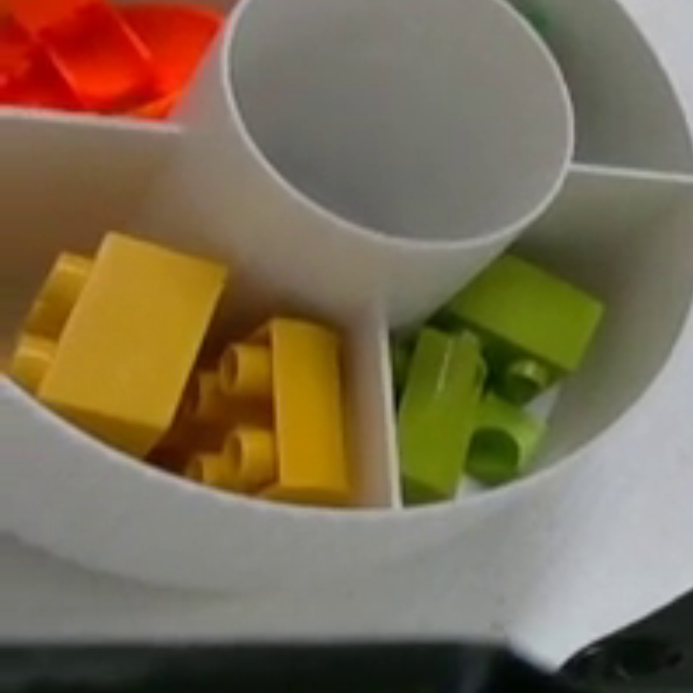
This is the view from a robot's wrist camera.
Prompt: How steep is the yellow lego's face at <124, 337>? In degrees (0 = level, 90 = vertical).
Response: 1 degree

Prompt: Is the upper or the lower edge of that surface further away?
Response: upper

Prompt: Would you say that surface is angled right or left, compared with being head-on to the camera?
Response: right

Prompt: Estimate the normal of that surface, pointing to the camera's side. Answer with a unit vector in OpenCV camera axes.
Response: [0.27, -0.30, -0.91]

